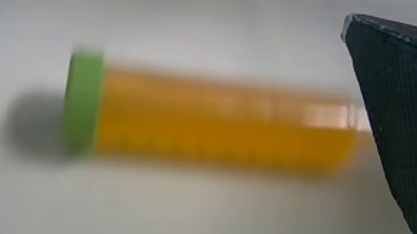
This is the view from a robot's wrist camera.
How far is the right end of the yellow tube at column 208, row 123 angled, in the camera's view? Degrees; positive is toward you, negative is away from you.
-15
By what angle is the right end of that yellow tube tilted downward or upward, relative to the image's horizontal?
downward by 6°
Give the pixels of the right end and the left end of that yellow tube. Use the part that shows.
column 367, row 140 and column 64, row 108
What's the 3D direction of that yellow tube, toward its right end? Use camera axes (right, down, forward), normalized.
(0.97, 0.08, 0.25)
